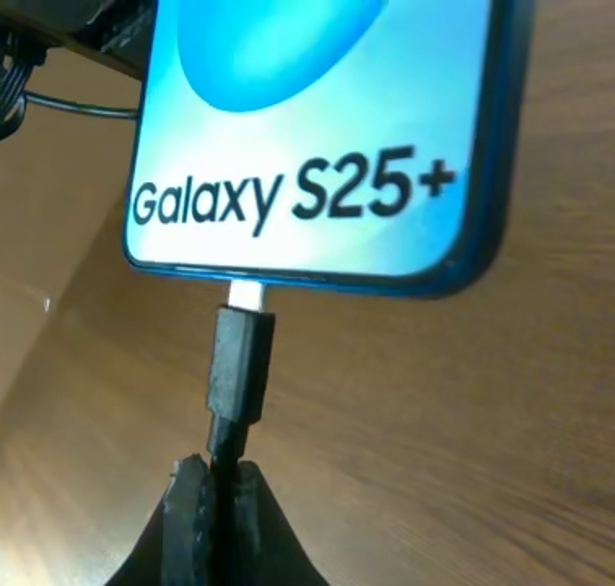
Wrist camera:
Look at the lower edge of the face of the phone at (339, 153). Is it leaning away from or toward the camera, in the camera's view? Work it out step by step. Normal (right, down, forward): x=-0.59, y=-0.10, z=-0.80
Result: toward the camera
